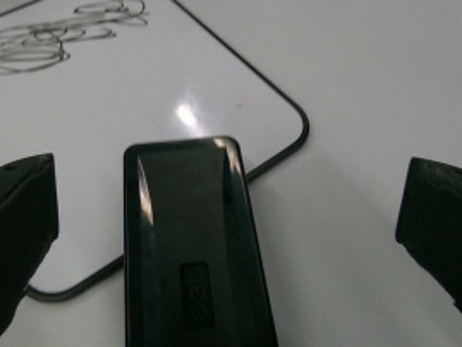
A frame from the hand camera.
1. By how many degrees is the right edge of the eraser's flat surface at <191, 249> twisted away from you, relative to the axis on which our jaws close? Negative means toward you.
-3
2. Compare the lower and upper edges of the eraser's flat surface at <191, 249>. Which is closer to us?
The lower edge
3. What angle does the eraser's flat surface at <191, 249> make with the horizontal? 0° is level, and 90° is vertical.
2°
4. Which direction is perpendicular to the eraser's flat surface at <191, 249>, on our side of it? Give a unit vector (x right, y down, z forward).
[0.05, -0.47, -0.88]
